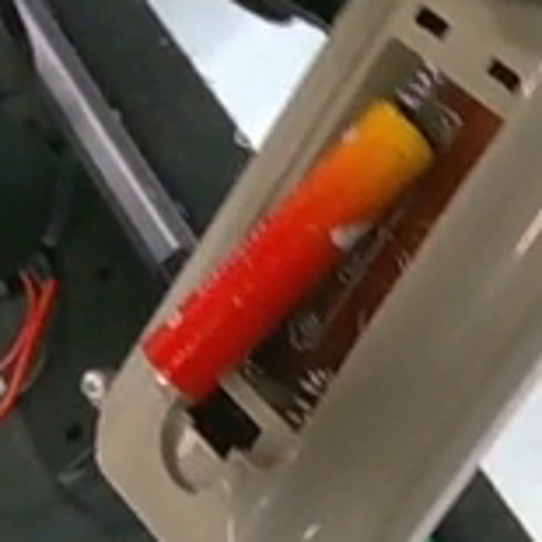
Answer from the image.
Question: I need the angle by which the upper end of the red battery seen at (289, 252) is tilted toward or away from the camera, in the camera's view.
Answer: 6 deg toward the camera

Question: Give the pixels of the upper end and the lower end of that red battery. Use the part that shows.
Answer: (415, 121) and (166, 383)

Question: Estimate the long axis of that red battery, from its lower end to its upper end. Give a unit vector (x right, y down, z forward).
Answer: [0.68, -0.72, -0.12]

